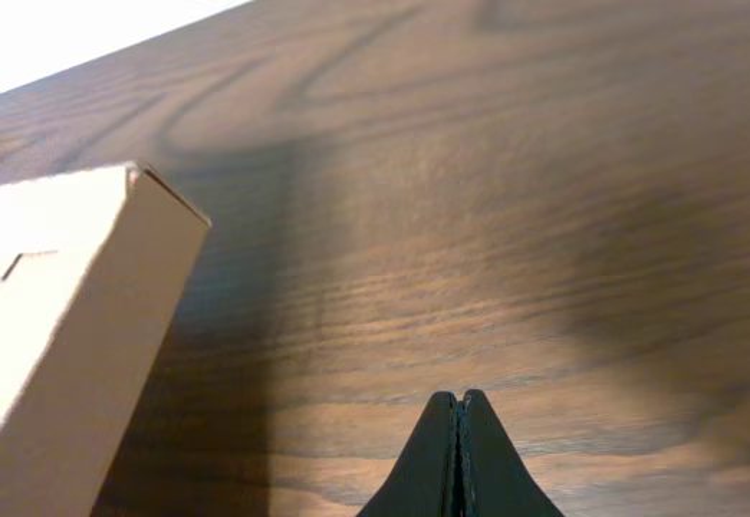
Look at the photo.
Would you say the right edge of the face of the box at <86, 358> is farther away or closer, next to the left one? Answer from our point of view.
Farther away.
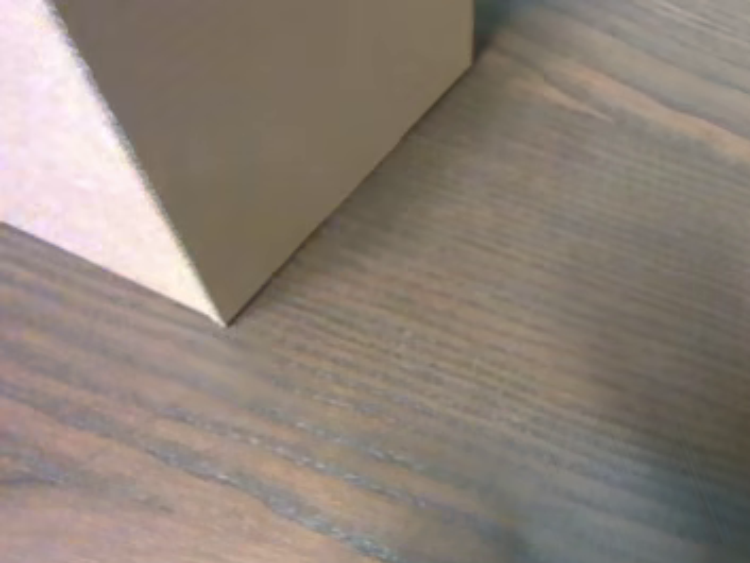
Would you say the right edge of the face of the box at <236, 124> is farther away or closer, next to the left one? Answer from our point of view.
Farther away.
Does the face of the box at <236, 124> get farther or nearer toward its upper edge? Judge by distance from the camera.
Nearer.
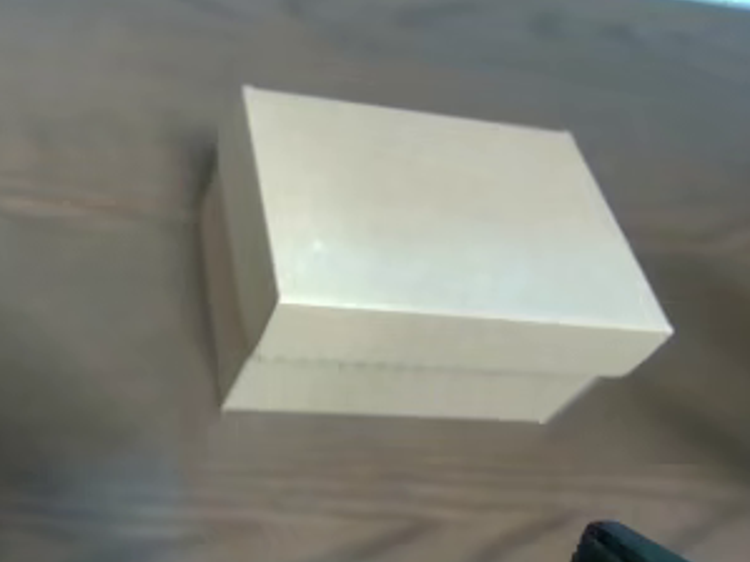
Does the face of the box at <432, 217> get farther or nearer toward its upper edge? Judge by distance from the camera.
Farther.
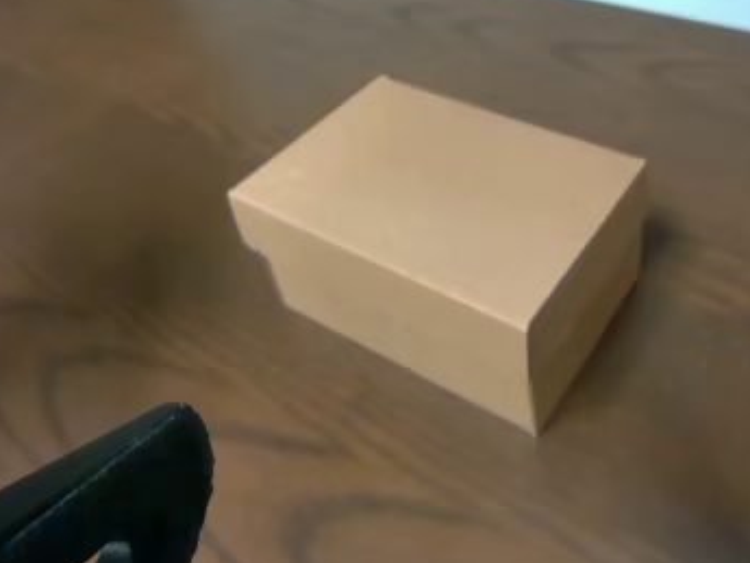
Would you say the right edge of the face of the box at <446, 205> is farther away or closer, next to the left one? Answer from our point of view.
Closer.
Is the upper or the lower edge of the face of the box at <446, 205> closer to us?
Lower.
